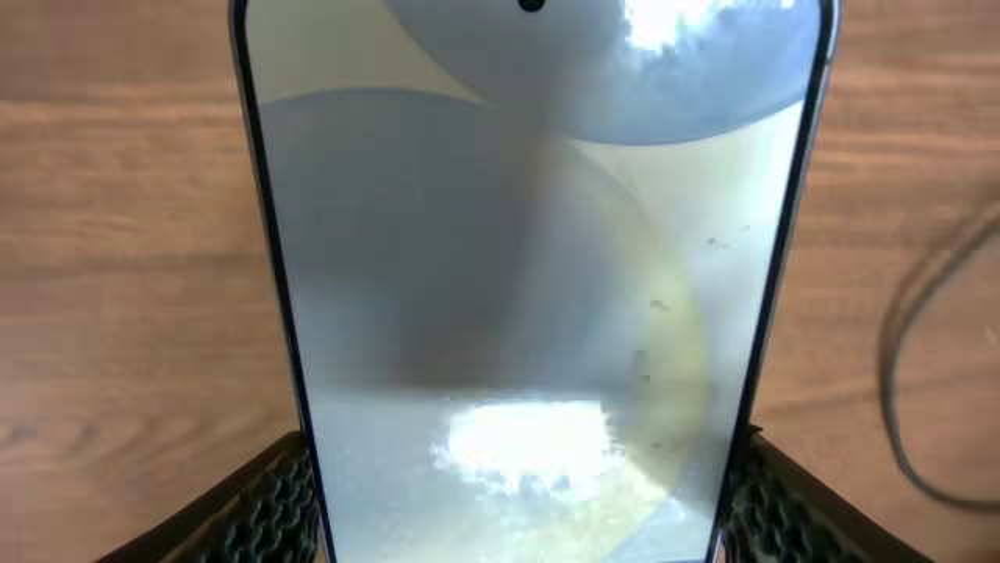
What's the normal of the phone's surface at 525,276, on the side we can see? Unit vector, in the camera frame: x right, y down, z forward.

x=-0.02, y=0.34, z=-0.94

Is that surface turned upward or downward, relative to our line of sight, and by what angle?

19° downward

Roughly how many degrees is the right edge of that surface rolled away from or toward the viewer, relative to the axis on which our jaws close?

1° toward the viewer

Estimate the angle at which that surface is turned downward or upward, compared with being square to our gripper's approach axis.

6° upward

